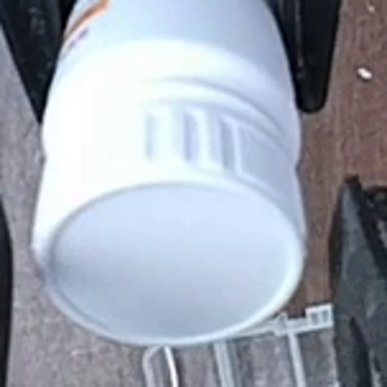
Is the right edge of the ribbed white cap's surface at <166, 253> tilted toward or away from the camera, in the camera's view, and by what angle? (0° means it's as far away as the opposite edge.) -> away by 2°
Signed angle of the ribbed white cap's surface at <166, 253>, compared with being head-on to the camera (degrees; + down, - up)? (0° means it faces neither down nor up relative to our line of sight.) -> 46
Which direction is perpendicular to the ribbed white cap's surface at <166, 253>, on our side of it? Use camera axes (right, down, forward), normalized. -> x=0.05, y=0.68, z=-0.74
